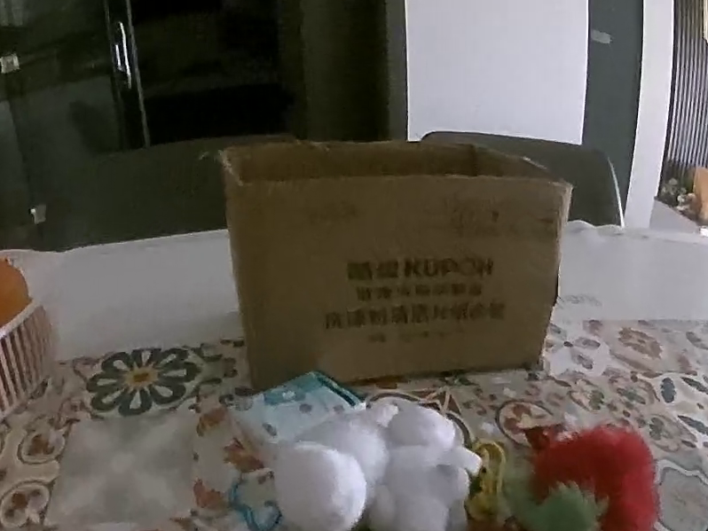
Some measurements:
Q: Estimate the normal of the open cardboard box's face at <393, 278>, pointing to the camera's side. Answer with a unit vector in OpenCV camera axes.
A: (0.23, 0.38, -0.90)
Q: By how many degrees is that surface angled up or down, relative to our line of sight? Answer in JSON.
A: {"direction": "down", "degrees": 25}
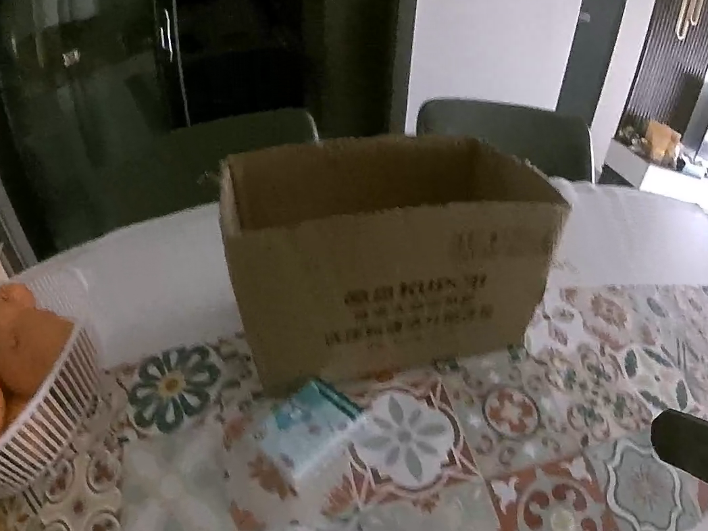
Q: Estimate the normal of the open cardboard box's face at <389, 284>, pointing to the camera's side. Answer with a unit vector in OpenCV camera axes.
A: (0.24, 0.57, -0.79)
